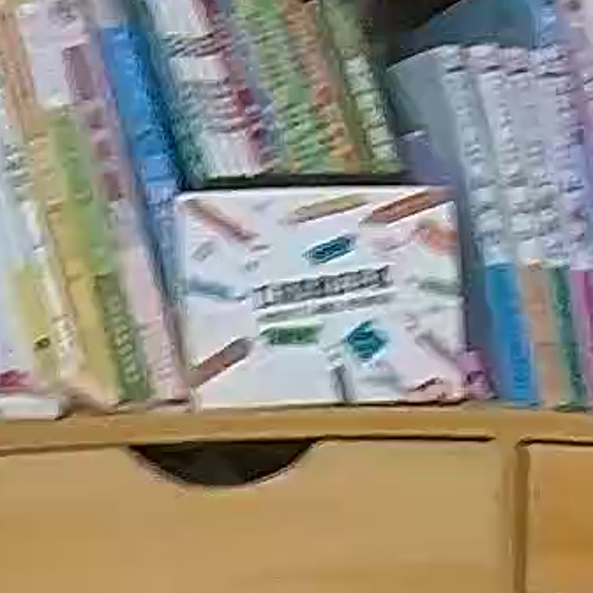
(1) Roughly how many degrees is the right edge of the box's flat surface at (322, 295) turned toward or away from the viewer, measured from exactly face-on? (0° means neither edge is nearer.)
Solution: away from the viewer by 11°
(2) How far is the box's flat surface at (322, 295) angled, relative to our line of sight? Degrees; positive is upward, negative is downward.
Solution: 2
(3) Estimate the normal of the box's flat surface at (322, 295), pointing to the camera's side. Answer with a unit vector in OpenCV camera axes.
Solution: x=0.17, y=-0.03, z=-0.98
